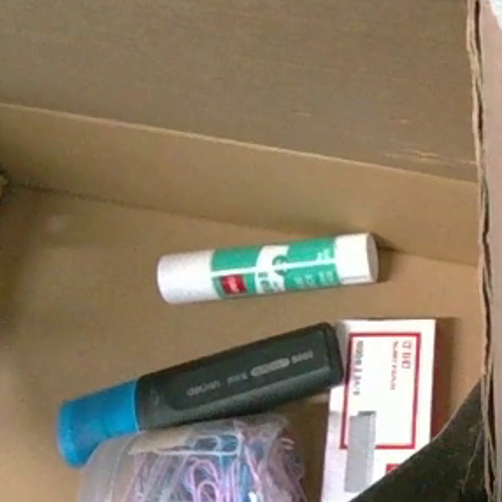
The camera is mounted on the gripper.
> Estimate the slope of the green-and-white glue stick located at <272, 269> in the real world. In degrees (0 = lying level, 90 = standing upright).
1 degree.
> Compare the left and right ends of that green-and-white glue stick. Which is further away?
Left.
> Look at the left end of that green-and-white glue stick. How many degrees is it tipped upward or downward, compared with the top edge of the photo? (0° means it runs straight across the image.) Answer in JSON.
{"direction": "down", "degrees": 7}
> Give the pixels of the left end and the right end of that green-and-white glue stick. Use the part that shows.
<157, 283> and <377, 257>
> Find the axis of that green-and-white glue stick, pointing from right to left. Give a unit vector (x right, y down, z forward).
[-0.93, 0.12, 0.36]
